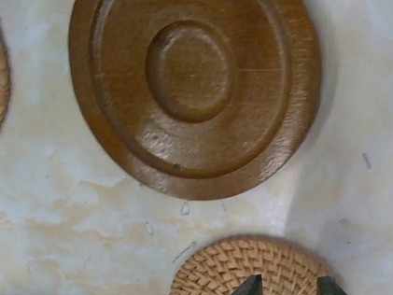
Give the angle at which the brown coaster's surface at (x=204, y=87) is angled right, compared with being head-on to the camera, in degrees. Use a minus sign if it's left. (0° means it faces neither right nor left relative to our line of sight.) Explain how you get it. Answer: Normal (right, down, forward): x=-0.39, y=0.11, z=-0.91
Result: -22
